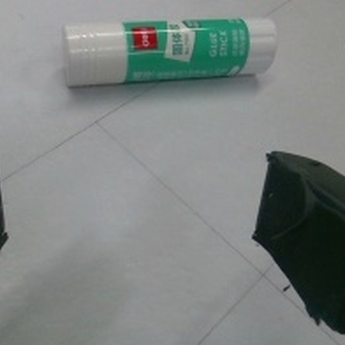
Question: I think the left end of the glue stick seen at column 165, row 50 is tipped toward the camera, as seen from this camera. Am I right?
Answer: Yes

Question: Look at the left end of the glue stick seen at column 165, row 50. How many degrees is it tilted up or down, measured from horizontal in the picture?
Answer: 2 degrees down

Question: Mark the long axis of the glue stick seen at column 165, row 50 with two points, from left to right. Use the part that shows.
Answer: column 63, row 55 and column 276, row 46

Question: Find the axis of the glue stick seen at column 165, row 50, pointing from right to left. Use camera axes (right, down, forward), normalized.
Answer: (-0.96, 0.07, -0.29)

